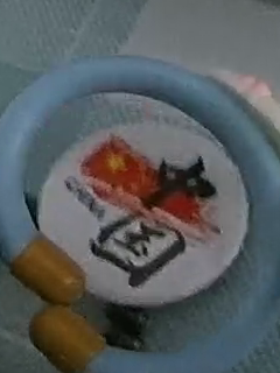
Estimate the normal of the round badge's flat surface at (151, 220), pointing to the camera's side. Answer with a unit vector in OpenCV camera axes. (-0.15, -0.28, -0.95)
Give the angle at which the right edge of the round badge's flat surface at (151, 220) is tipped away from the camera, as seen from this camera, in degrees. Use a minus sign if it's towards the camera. -8
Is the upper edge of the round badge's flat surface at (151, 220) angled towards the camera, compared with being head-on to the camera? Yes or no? no
